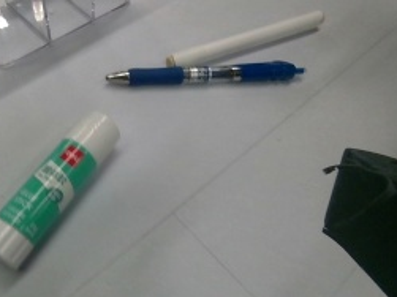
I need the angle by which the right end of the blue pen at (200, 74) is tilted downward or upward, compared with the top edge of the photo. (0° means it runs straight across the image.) 2° up
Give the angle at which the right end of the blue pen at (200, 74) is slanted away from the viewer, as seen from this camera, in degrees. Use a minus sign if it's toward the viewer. 20
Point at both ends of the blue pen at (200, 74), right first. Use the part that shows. (304, 71) and (106, 77)
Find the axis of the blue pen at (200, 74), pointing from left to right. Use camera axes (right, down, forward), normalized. x=0.95, y=-0.05, z=0.32
